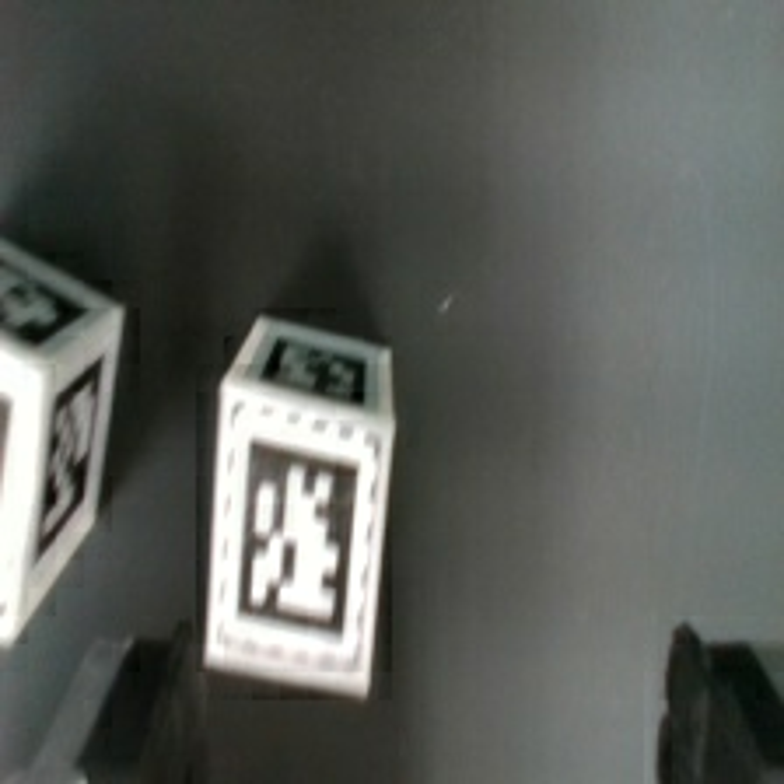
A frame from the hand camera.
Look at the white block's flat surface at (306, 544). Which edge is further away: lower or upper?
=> lower
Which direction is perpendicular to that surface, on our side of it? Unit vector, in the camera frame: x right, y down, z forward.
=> (0.02, 0.22, -0.97)
